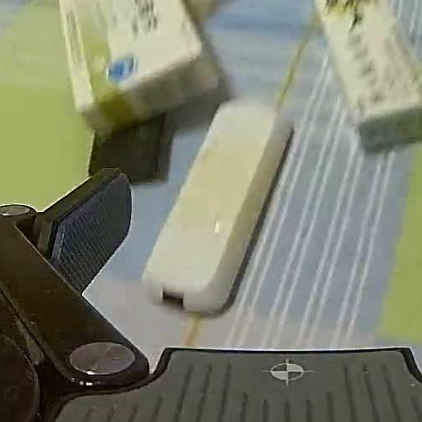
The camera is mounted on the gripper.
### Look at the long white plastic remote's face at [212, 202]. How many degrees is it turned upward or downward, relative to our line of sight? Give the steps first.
Normal (right, down, forward): (-0.26, -0.53, -0.80)
Result: 34 degrees up

